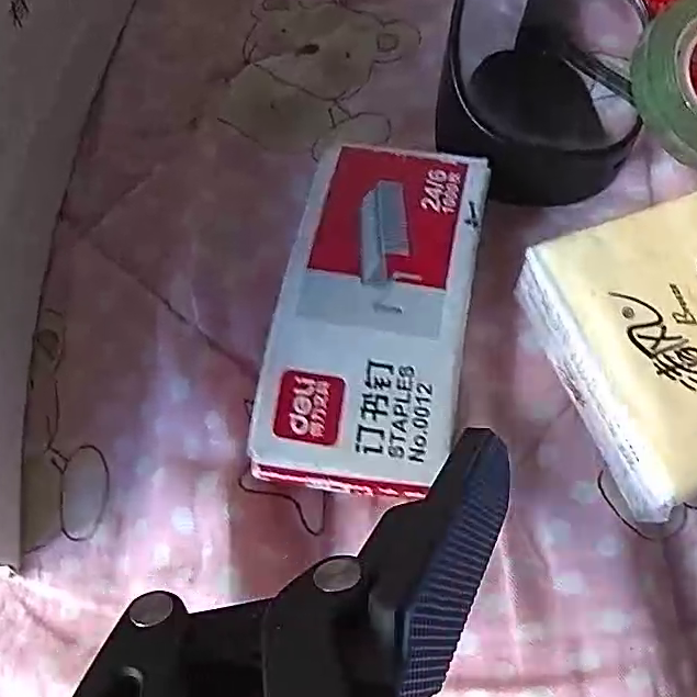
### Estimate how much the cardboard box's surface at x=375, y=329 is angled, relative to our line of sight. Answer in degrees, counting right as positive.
-7

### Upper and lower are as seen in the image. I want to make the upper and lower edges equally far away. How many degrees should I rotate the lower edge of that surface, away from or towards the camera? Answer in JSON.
{"turn": "away", "degrees": 21}

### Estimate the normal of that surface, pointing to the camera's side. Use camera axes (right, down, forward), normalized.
x=-0.16, y=-0.33, z=-0.93

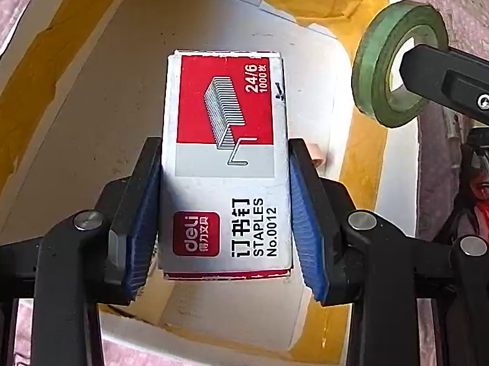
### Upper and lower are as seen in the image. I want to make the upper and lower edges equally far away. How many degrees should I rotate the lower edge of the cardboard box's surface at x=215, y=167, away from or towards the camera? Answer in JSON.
{"turn": "away", "degrees": 11}

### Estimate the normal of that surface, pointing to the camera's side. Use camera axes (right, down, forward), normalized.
x=0.10, y=-0.15, z=-0.98

